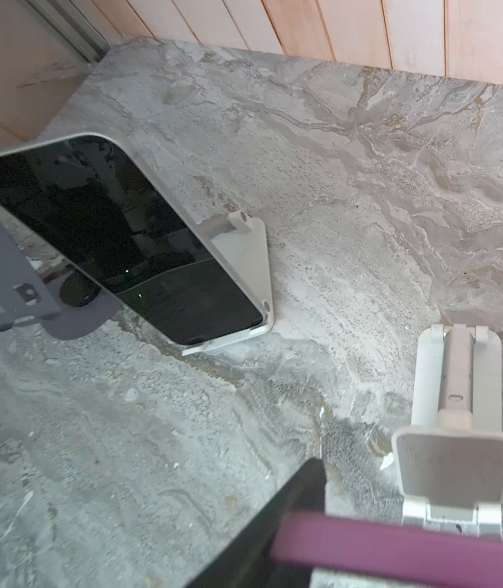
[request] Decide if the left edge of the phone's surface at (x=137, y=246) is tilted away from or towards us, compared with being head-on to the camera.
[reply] Away from us.
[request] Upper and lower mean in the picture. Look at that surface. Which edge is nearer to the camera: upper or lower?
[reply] The upper edge.
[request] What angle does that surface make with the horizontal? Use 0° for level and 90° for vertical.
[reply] 69°.
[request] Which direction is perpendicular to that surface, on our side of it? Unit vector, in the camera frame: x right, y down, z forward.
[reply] x=-0.13, y=0.71, z=-0.70
